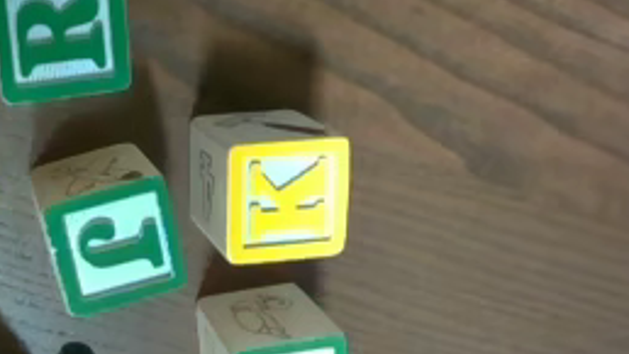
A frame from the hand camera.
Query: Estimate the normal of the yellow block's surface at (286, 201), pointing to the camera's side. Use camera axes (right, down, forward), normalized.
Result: (0.43, 0.30, -0.85)
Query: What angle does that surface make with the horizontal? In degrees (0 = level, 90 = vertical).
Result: 1°.
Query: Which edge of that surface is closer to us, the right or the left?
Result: The left edge.
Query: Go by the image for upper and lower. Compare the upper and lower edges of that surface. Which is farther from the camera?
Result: The lower edge.
